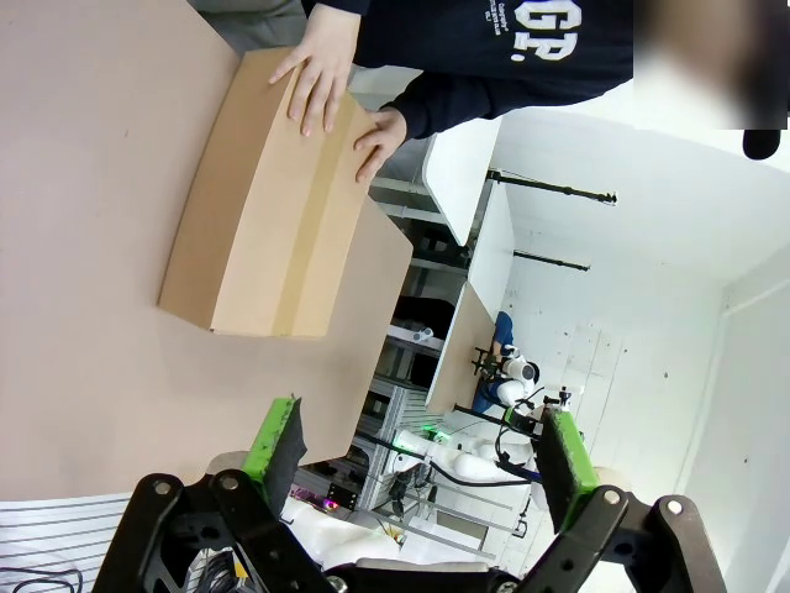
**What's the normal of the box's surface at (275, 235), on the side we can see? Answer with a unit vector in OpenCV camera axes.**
(0.89, 0.23, -0.40)

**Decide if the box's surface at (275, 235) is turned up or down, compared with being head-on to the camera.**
Down.

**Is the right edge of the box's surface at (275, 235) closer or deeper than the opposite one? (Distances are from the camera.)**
Deeper.

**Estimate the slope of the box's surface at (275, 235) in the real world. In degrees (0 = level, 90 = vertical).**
1°.

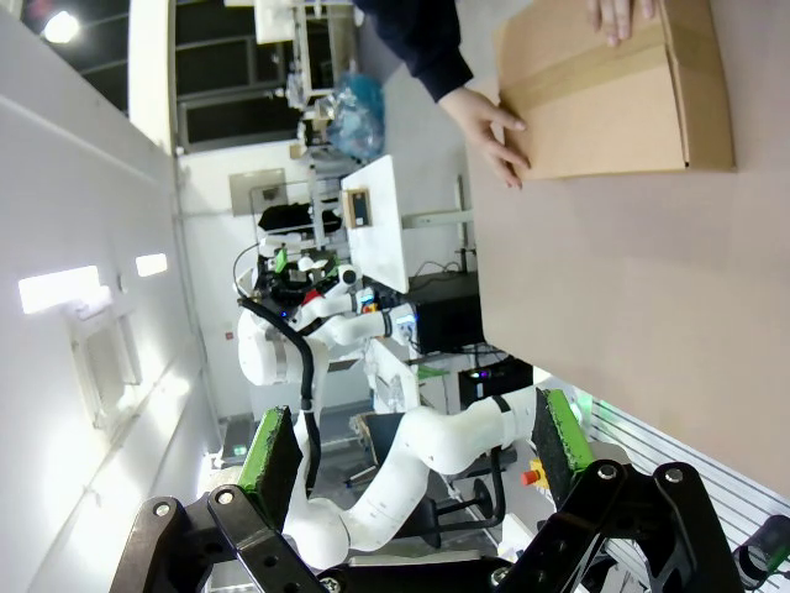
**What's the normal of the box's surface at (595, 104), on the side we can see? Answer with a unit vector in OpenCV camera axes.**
(-0.95, 0.16, -0.25)

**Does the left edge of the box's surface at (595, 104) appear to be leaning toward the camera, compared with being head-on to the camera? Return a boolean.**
False

